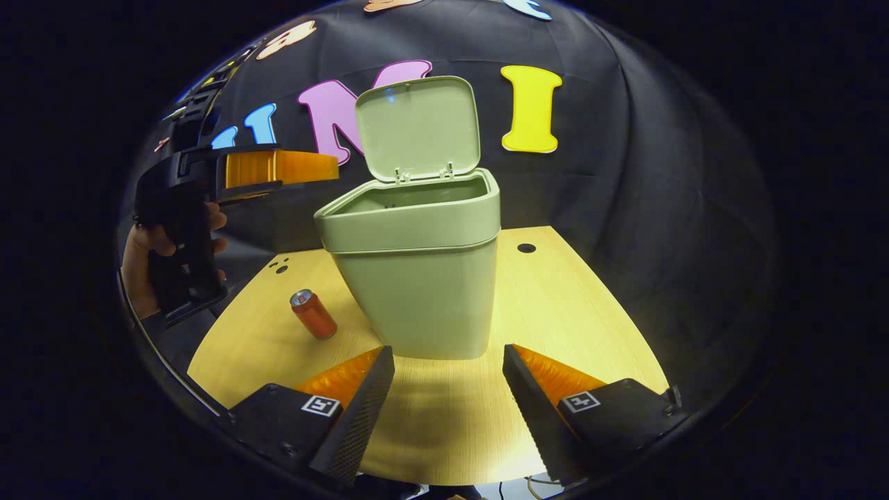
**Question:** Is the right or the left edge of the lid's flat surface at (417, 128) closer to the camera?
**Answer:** the right edge

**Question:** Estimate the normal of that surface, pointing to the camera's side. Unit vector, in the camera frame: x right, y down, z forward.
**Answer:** (-0.08, 0.56, -0.82)

